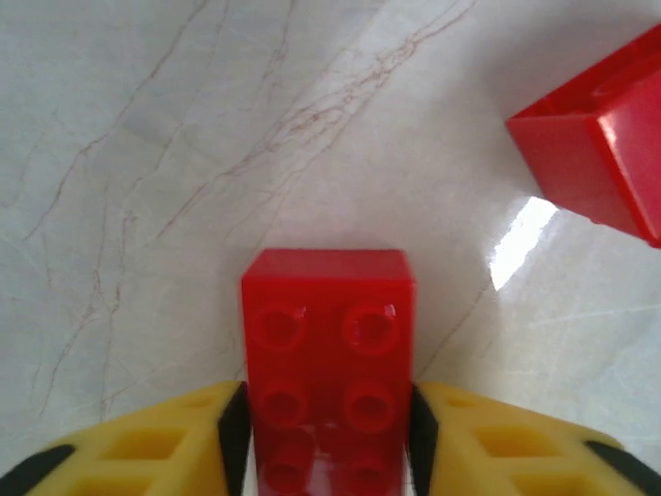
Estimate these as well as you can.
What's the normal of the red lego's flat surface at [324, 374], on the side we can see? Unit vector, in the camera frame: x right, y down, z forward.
[-0.02, 0.27, -0.96]

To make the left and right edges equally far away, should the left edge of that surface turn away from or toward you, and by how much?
Turn it 2 degrees toward me

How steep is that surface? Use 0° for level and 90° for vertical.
3 degrees

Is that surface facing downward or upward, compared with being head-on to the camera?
Downward

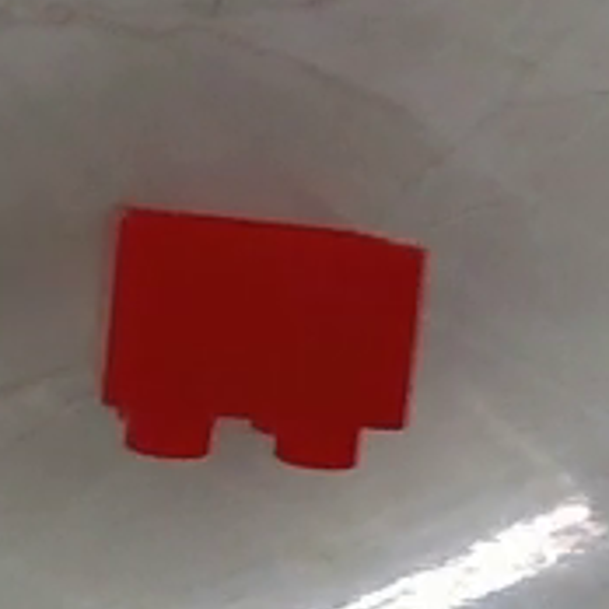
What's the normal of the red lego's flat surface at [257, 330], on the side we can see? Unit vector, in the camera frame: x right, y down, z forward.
[0.11, 0.17, -0.98]

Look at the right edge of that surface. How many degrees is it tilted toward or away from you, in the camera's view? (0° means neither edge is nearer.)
4 degrees away from me

